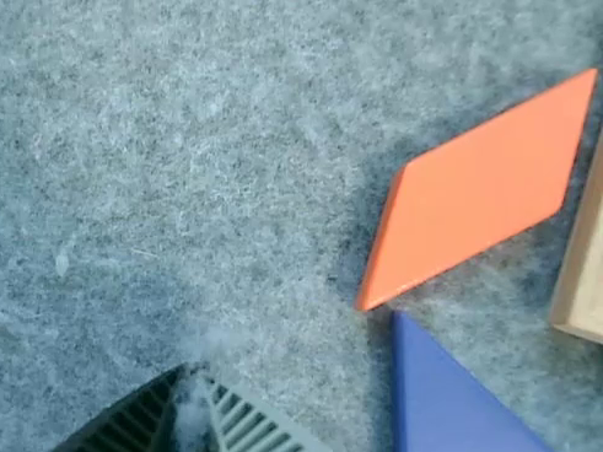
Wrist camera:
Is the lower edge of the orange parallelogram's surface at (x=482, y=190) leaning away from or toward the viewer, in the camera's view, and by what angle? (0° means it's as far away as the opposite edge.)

14 degrees toward the viewer.

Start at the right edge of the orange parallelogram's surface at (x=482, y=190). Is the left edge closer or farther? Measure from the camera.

Closer.

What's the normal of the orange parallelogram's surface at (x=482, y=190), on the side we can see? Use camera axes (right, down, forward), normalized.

(0.14, -0.17, -0.97)

